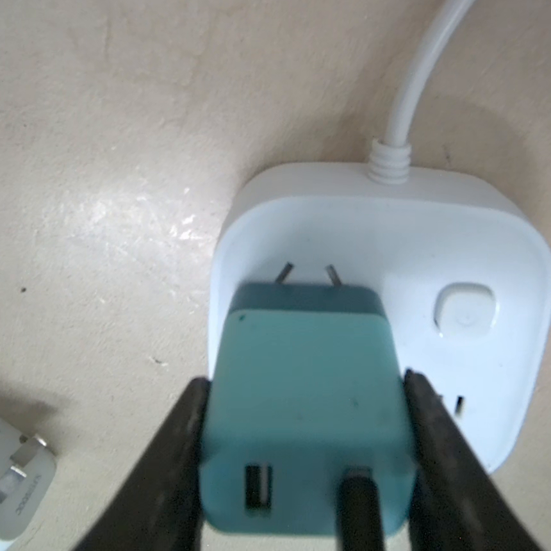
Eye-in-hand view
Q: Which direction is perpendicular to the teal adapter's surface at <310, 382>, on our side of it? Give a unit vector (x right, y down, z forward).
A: [0.00, -0.83, -0.55]
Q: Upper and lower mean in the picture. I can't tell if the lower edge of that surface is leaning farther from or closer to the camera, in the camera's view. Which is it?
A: Closer
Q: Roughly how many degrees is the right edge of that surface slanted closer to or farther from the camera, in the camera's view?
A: 3° farther
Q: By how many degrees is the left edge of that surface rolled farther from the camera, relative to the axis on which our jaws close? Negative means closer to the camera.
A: -1
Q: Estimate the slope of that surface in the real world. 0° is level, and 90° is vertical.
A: 89°
